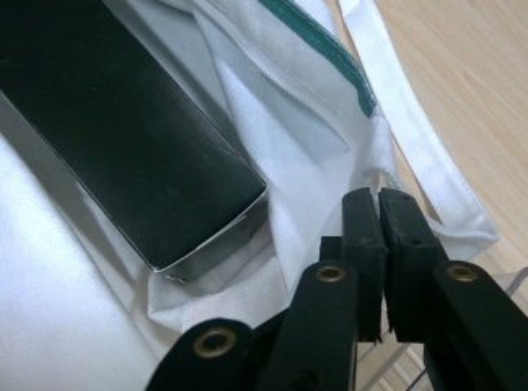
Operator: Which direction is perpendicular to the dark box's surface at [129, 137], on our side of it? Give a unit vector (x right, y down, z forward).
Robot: x=0.00, y=-0.28, z=-0.96
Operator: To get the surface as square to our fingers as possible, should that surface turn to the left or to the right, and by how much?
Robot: turn it left by 14 deg
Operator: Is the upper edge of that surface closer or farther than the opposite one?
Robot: farther
